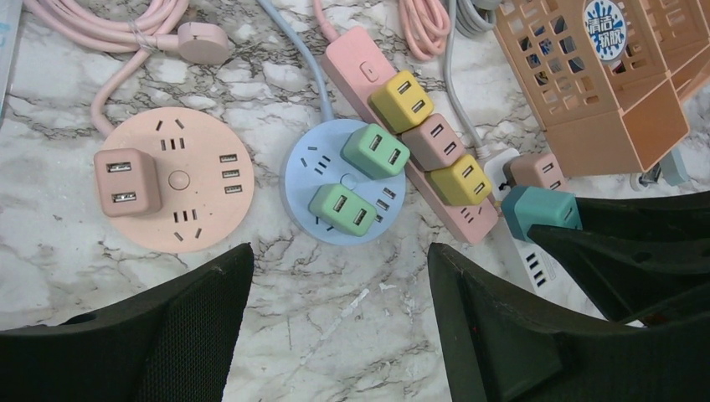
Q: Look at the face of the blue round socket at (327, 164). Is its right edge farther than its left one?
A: yes
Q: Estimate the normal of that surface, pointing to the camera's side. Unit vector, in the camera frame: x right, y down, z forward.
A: x=0.33, y=0.00, z=-0.95
